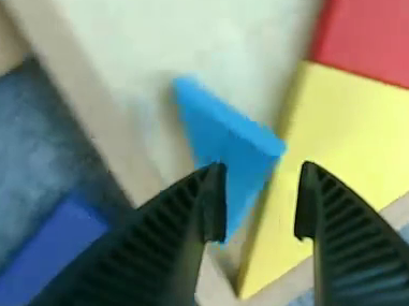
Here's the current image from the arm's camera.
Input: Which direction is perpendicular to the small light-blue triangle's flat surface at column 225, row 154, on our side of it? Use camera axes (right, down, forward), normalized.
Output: x=-0.47, y=0.48, z=-0.74
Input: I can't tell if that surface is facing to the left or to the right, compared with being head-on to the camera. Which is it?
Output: Left.
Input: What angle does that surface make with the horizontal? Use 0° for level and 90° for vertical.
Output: 33°.
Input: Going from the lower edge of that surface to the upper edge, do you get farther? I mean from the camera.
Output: No.
